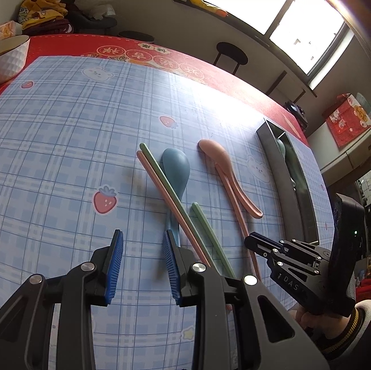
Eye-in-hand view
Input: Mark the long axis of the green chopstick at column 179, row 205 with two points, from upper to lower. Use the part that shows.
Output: column 140, row 143 and column 214, row 268
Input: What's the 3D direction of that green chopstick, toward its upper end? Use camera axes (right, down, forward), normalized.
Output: (-0.53, -0.85, 0.07)
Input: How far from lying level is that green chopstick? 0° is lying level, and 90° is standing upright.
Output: 4 deg
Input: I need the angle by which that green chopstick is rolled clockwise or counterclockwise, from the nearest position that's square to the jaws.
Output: Counterclockwise by 33 deg
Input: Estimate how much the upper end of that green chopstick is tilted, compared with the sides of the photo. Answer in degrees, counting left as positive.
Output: 31
